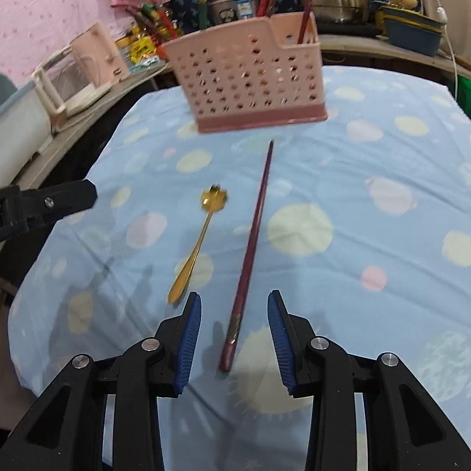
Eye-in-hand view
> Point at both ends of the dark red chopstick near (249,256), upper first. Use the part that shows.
(272,139) and (224,372)
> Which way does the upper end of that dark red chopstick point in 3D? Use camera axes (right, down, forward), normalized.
x=0.21, y=-0.82, z=0.53
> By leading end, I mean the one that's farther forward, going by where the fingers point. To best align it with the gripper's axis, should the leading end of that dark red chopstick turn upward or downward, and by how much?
turn it 44° down
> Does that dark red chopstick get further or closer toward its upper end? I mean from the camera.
further
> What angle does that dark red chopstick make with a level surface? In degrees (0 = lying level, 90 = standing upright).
1°
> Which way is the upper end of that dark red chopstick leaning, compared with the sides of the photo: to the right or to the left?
right
